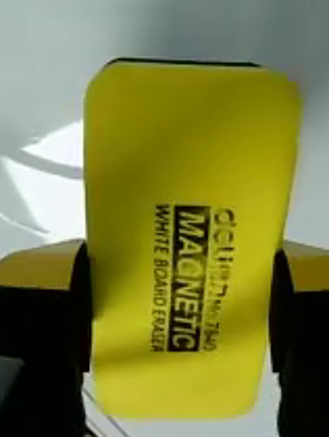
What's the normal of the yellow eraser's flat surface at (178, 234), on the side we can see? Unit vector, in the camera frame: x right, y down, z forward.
(-0.03, 0.37, -0.93)
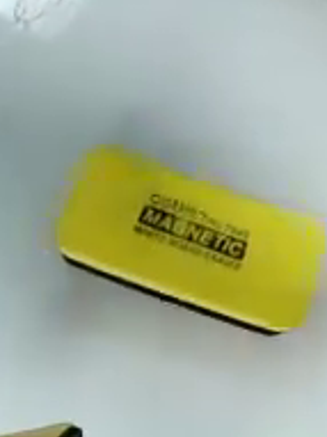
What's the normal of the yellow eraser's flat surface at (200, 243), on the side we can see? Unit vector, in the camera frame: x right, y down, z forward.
(0.04, -0.33, -0.94)
